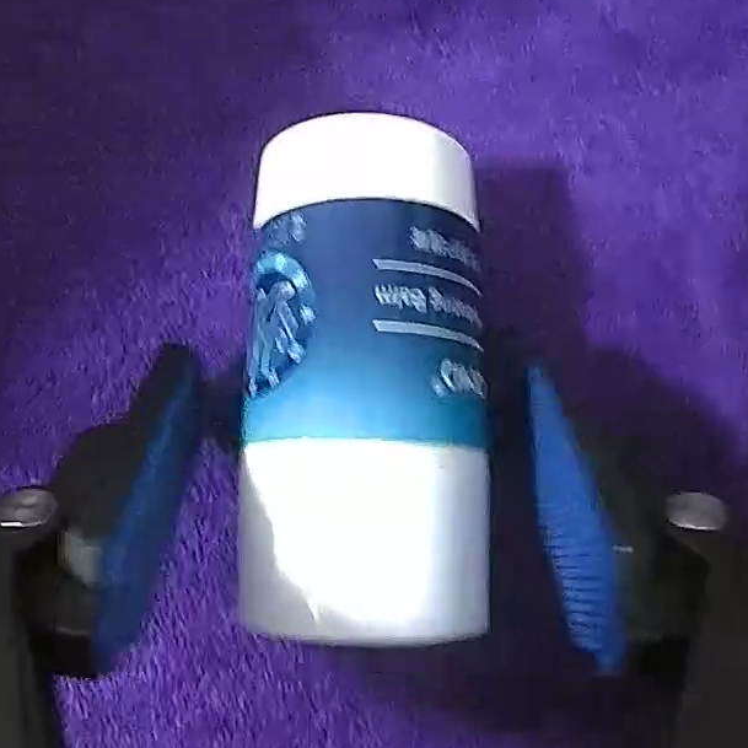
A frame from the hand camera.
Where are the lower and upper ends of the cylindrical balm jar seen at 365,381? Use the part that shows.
359,645 and 370,114
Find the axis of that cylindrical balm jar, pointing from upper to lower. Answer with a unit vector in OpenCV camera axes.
(-0.02, 0.98, -0.22)
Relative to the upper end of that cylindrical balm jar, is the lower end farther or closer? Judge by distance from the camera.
closer
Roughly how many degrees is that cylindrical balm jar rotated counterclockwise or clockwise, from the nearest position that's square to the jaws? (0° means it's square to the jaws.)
clockwise by 2 degrees
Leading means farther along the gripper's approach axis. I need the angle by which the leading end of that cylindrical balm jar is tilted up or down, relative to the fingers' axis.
up by 47 degrees
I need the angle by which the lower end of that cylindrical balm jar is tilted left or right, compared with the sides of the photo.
left by 1 degree
